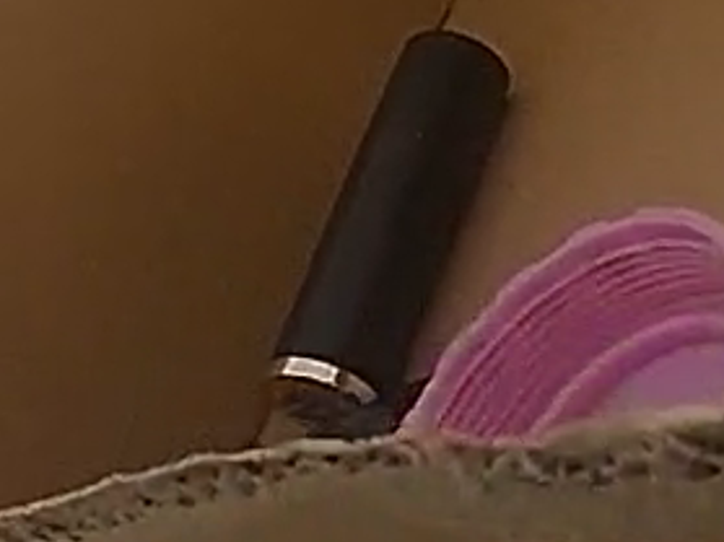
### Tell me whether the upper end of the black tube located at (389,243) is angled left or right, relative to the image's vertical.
Right

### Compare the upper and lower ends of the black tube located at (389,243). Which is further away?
Upper

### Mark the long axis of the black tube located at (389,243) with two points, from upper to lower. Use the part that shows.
(475,38) and (308,450)

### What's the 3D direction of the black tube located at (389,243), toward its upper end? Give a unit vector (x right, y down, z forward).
(0.33, -0.83, 0.45)

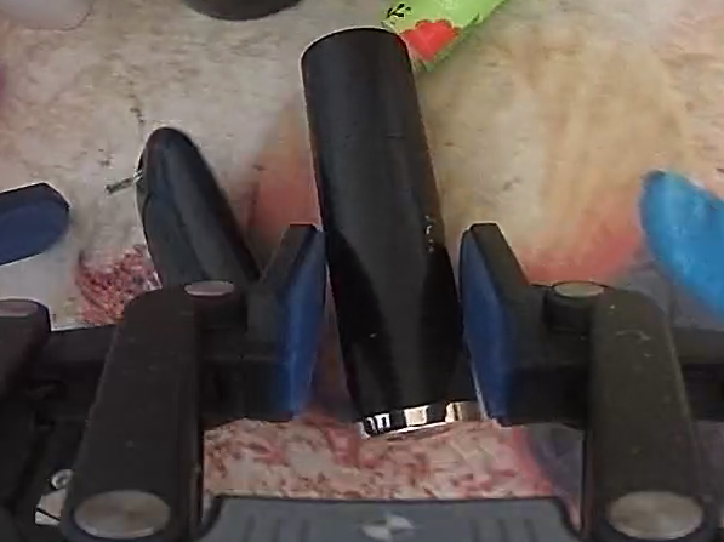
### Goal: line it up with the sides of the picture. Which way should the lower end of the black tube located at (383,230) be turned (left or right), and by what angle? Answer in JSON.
{"turn": "left", "degrees": 9}

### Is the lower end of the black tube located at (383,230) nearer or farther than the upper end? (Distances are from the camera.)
Nearer

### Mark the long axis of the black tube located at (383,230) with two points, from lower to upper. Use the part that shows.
(416,430) and (350,29)

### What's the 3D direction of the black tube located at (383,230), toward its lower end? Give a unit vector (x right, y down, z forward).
(0.14, 0.94, -0.33)

